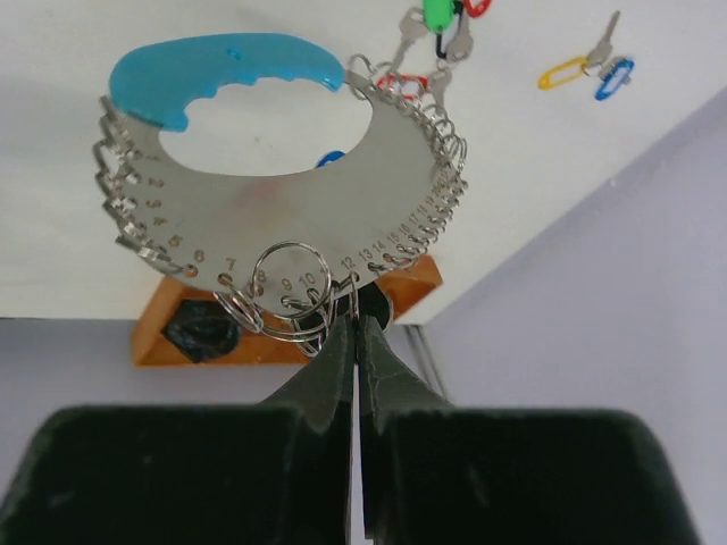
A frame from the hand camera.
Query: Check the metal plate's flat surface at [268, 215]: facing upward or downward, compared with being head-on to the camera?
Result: Upward.
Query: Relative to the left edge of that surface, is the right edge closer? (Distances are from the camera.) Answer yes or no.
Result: No.
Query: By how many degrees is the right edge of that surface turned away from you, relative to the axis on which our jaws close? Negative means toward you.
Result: 27
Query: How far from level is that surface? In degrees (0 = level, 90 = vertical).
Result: 85°.
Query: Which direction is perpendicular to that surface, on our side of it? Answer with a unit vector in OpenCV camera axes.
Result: (0.46, -0.50, -0.74)
